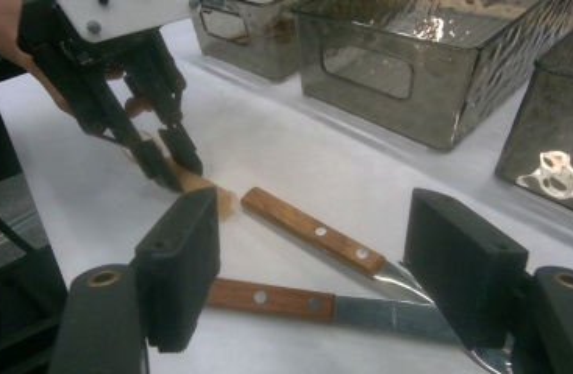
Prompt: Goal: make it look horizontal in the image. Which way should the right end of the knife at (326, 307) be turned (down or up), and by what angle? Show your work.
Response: Ends: right (458, 325); left (209, 290)
Result: Turn it 8 degrees up

